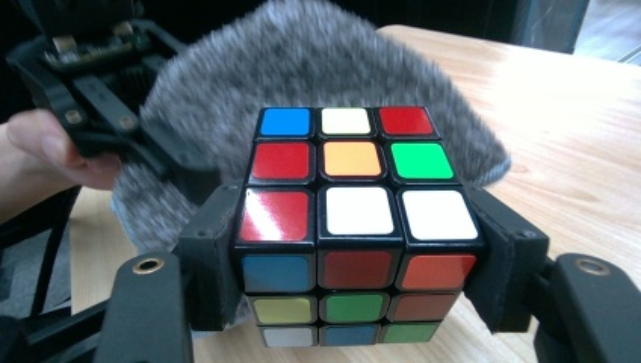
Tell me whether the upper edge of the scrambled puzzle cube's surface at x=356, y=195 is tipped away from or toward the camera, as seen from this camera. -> Away from the camera.
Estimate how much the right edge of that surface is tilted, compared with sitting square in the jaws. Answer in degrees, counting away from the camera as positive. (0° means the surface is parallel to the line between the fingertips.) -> 2
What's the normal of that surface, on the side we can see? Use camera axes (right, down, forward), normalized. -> [0.04, -0.66, -0.75]
